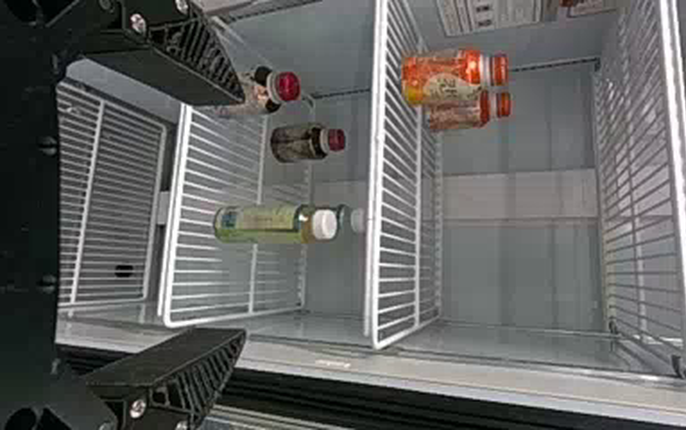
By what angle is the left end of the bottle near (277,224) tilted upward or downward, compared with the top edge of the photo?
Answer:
up by 1 degree
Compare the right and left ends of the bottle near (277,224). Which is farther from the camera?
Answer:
left
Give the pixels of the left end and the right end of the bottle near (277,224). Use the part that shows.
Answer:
(214,223) and (335,225)
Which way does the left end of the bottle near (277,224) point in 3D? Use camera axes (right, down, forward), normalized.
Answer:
x=-0.94, y=-0.01, z=0.35
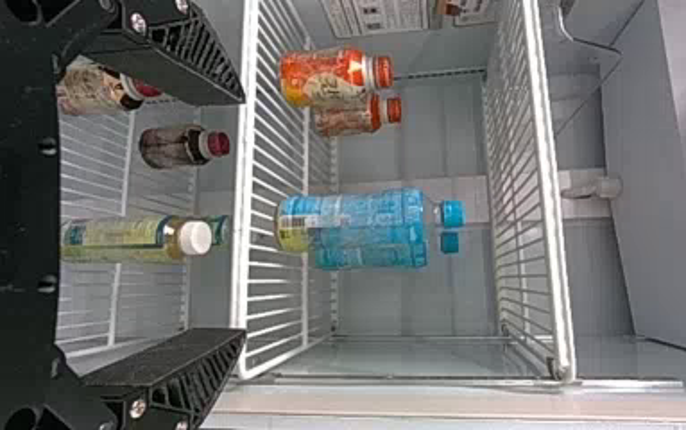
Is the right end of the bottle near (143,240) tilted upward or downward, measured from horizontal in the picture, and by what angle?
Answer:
up by 2 degrees
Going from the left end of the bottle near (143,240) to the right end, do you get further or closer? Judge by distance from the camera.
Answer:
closer
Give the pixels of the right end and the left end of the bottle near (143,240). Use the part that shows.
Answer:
(212,238) and (61,243)
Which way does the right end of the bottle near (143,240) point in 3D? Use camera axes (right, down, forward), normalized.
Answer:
x=0.99, y=-0.04, z=-0.15
